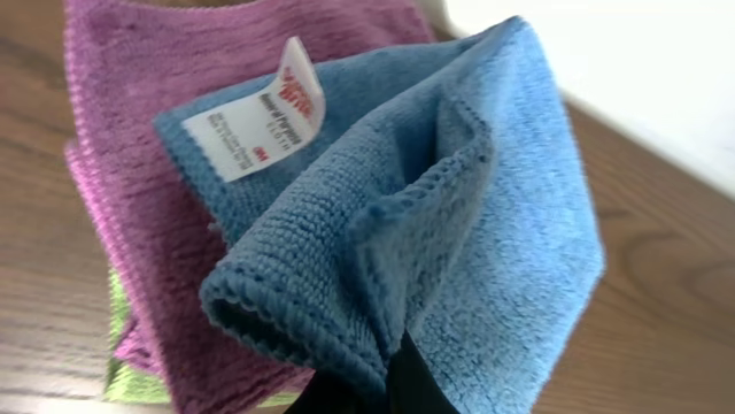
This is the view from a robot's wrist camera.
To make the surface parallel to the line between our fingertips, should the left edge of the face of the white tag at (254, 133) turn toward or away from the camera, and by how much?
Turn it away from the camera by 17 degrees.
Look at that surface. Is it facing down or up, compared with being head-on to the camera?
Up.
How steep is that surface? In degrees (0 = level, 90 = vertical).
22 degrees.
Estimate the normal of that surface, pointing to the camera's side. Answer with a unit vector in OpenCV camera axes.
x=0.29, y=-0.38, z=-0.88
